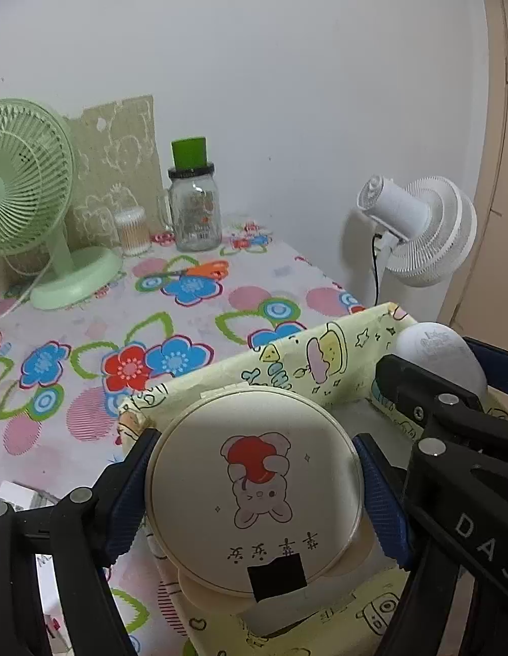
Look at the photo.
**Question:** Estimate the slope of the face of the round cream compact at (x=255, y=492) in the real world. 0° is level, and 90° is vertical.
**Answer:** 22 degrees

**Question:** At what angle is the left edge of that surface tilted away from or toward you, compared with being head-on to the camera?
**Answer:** 7 degrees toward

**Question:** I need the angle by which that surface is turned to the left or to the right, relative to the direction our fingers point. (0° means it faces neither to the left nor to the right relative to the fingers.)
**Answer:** 7 degrees right

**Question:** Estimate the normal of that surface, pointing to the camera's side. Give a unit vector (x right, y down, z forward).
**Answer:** [0.11, -0.50, -0.86]

